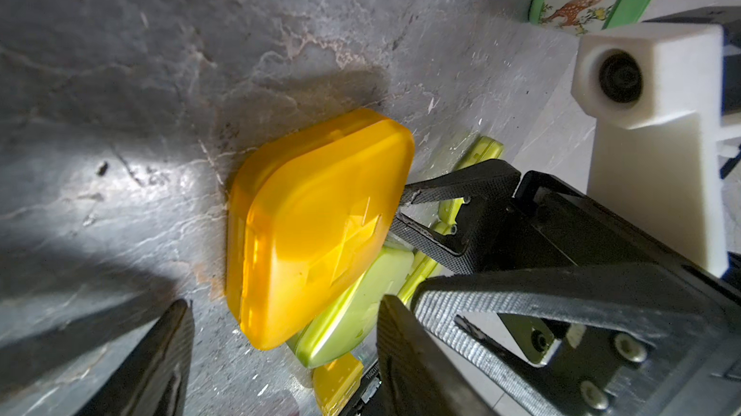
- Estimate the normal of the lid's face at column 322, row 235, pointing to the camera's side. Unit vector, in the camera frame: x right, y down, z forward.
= [0.78, 0.49, -0.38]
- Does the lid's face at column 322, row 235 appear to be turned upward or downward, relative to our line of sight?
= Down.
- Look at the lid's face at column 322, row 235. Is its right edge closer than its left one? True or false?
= False.
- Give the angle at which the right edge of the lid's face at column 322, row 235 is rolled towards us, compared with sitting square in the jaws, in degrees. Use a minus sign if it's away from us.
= -40
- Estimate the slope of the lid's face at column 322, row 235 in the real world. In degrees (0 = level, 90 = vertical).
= 4 deg.
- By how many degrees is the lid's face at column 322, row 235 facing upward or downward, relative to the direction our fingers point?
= Down by 4 deg.
